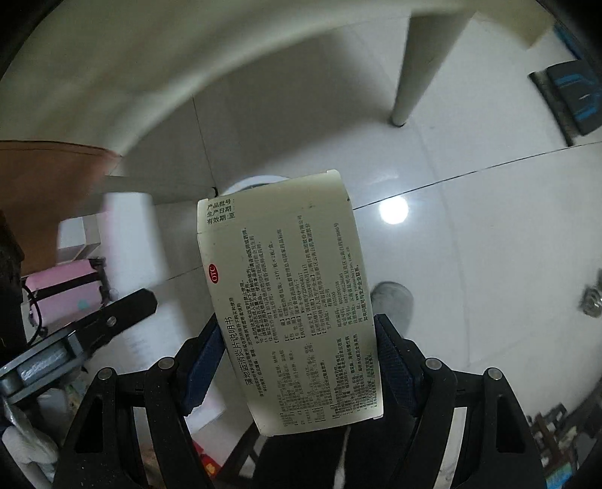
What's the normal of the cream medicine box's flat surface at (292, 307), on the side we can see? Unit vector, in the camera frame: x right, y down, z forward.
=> [0.01, -0.02, -1.00]
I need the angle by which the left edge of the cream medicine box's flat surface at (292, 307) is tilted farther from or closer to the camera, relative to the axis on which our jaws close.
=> 0°.
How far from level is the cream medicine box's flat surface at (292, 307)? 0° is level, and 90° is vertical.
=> 16°.
